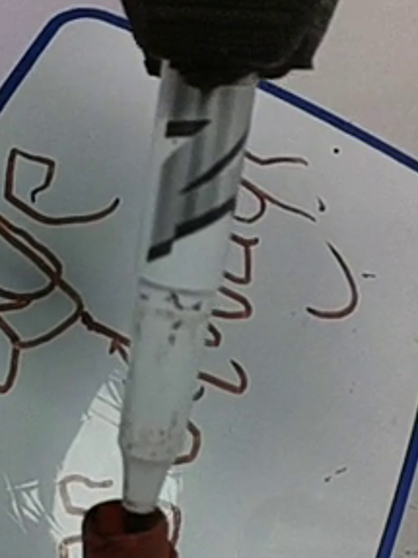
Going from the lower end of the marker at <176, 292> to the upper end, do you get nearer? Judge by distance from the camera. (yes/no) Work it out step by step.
Ends: upper <212, 71>; lower <138, 513>
Axis, lower to upper (right, down, forward): x=0.17, y=-0.94, z=-0.30
Result: yes

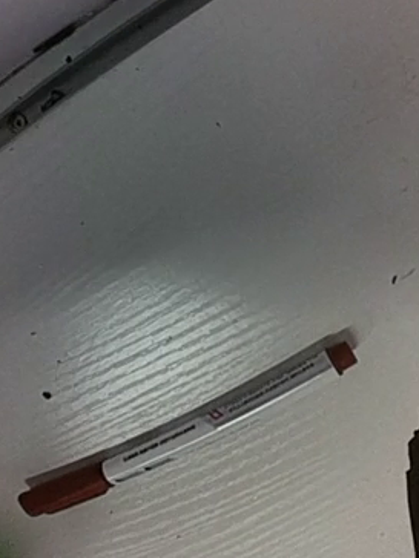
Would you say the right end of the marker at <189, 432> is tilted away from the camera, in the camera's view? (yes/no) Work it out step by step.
Ends: right <346, 340>; left <23, 509>
Axis, left to right (right, down, forward): x=0.83, y=-0.53, z=-0.15
Result: no

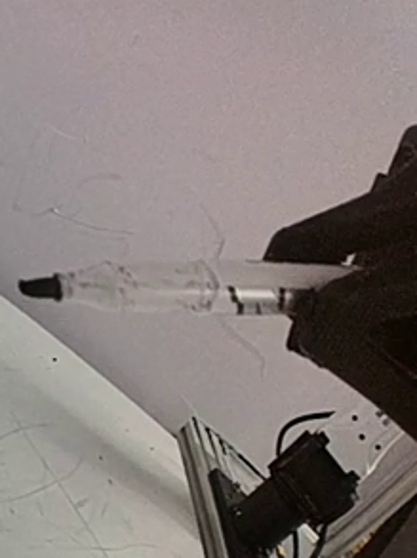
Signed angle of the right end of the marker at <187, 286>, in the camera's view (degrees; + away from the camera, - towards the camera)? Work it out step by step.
Ends: right <355, 285>; left <20, 293>
Axis, left to right (right, down, forward): x=0.80, y=-0.03, z=0.60
Result: 38

